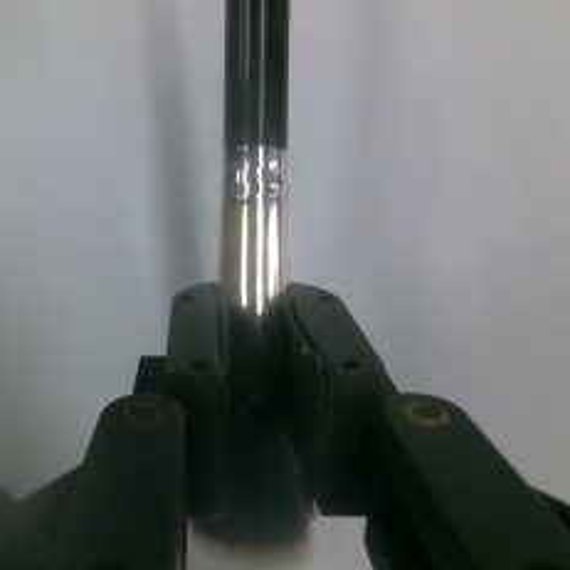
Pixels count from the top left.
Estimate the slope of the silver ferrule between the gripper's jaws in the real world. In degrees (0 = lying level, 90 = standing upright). 21 deg
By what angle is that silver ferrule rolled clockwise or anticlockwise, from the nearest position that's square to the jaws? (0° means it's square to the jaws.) Anticlockwise by 2 deg
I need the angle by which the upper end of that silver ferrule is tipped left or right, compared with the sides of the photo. 0 deg
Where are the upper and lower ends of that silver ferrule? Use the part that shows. 253,146 and 254,314
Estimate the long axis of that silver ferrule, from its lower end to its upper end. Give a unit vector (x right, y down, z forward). x=0.00, y=-0.99, z=-0.15
